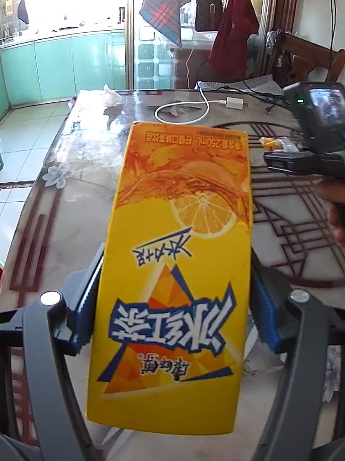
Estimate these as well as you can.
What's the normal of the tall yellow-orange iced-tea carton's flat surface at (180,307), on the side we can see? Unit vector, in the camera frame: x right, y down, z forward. (0.00, -0.33, -0.94)
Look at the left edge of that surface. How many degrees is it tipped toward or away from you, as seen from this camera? toward by 2°
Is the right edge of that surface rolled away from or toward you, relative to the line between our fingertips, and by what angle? 0°
